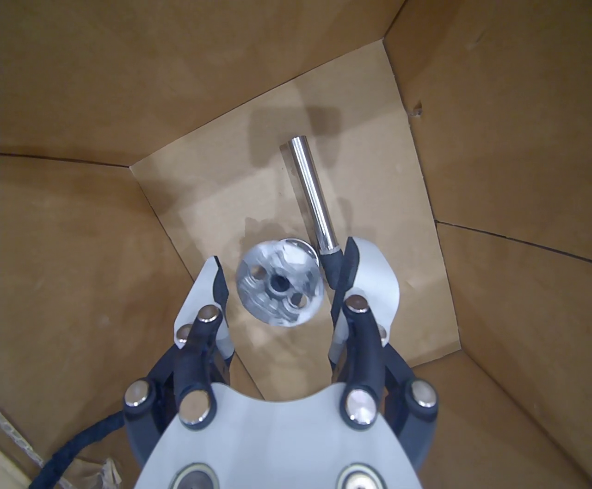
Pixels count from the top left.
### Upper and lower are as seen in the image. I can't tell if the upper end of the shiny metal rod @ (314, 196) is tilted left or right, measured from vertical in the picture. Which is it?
Left.

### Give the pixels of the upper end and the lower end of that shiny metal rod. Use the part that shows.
(295, 137) and (331, 253)

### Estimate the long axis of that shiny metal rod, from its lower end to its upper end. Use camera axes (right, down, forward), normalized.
x=-0.31, y=-0.93, z=-0.21

